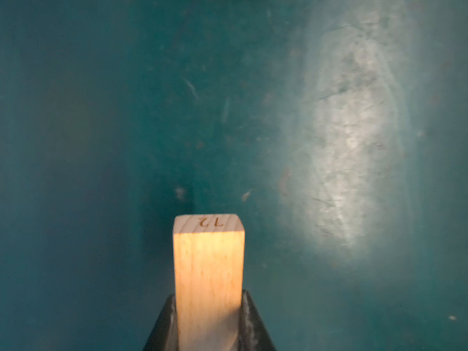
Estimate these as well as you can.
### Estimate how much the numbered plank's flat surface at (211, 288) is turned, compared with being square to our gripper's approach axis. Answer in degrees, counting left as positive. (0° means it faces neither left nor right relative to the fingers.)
0

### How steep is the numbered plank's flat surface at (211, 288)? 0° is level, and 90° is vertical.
8°

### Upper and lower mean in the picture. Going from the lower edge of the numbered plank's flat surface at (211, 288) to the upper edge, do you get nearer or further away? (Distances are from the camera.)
nearer

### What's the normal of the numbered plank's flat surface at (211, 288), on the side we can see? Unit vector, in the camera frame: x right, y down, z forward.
x=0.14, y=0.19, z=-0.97

